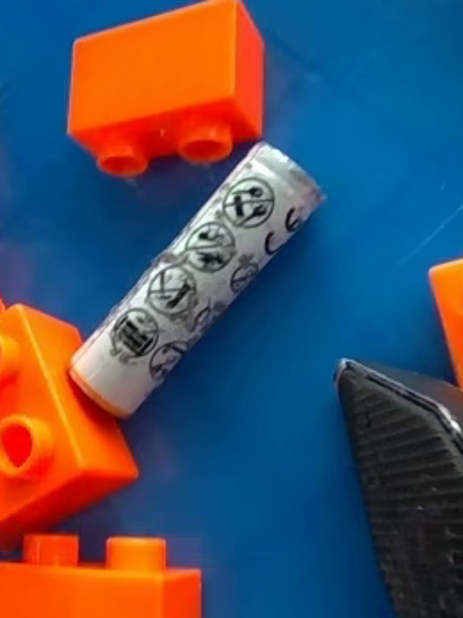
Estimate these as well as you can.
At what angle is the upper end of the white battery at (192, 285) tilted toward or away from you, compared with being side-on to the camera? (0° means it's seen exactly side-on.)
2 deg toward me
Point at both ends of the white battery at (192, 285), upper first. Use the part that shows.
(299, 167) and (90, 396)
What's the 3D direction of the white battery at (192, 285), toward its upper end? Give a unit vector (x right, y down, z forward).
x=0.67, y=-0.74, z=-0.03
